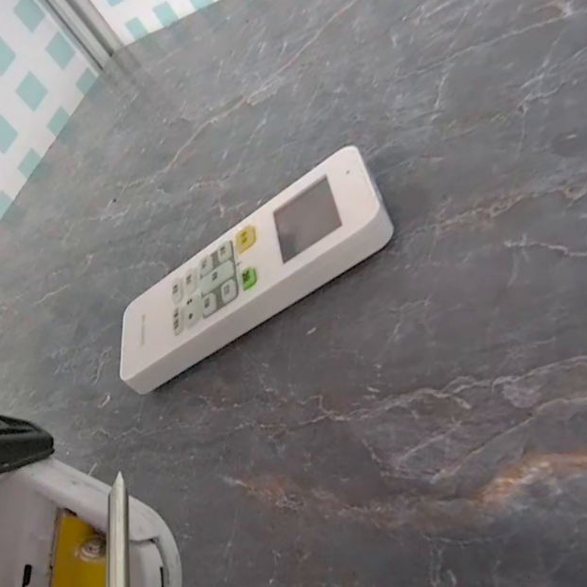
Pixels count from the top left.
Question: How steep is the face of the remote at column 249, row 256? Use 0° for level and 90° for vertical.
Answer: 1°

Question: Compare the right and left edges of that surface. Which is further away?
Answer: left

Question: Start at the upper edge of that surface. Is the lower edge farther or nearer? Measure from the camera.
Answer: nearer

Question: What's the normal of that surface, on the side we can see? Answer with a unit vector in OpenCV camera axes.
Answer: [-0.52, -0.61, -0.60]

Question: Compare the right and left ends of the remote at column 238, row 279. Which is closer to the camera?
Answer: right

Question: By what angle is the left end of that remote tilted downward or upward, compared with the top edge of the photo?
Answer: 35° down

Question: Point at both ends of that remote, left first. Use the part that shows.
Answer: column 114, row 366 and column 377, row 182

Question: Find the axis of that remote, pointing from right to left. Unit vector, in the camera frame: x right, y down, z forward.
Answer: [-0.84, 0.51, 0.21]

